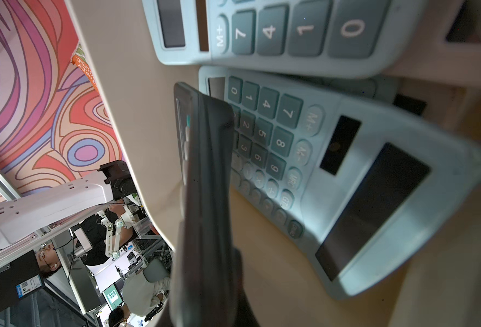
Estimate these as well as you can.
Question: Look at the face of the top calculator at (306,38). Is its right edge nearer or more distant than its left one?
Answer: Nearer.

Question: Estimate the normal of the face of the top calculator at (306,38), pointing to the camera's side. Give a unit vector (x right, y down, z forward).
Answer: (-0.55, 0.45, -0.70)

